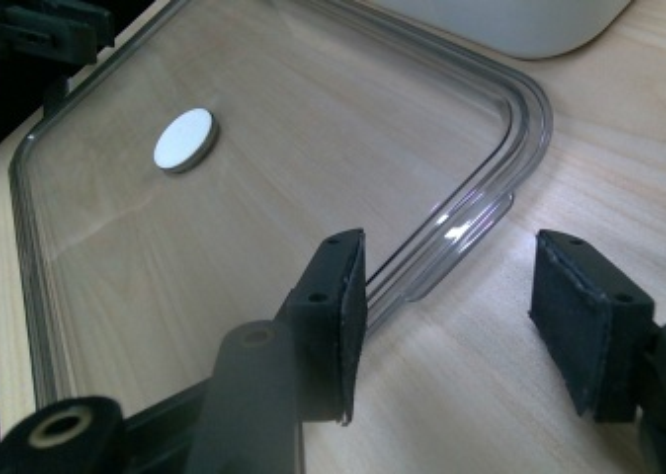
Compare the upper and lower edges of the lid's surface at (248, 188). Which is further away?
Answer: Upper.
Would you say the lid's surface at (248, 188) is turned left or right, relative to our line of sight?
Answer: Left.
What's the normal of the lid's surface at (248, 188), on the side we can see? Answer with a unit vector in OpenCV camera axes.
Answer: x=-0.52, y=-0.43, z=-0.74
